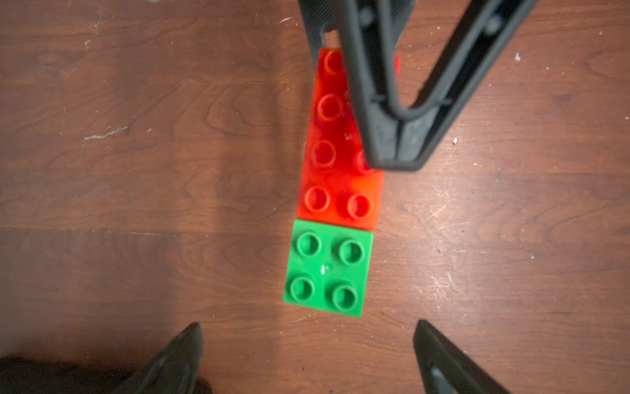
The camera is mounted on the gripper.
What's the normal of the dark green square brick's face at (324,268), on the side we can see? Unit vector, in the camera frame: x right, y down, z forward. [-0.10, 0.03, -0.99]
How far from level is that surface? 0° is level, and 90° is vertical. 3 deg
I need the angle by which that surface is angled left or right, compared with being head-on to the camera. 4 deg left
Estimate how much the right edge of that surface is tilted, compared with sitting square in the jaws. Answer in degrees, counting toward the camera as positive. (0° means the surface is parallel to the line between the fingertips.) 7
